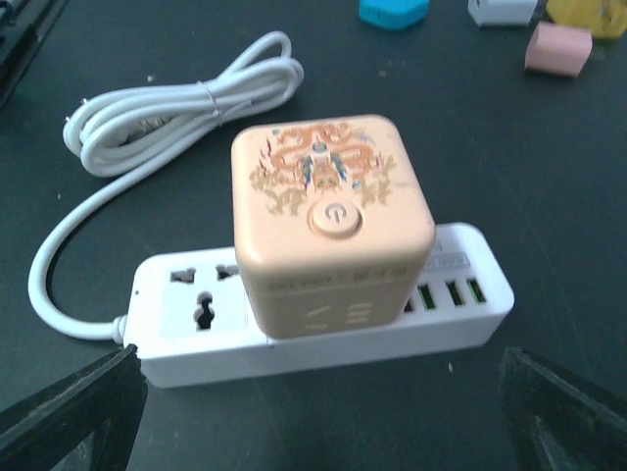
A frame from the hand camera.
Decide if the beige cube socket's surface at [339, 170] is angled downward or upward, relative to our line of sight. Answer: upward
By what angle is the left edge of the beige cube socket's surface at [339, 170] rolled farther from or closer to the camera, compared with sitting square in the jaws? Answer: 2 degrees closer to the camera
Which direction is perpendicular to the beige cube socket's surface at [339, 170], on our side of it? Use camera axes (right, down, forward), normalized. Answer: [0.03, -0.56, -0.83]
